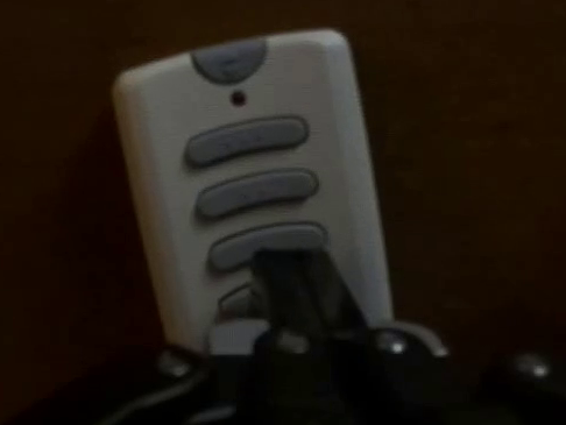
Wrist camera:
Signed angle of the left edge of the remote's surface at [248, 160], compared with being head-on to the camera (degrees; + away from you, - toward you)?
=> -8
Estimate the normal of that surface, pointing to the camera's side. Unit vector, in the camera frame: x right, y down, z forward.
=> (0.17, 0.05, -0.98)
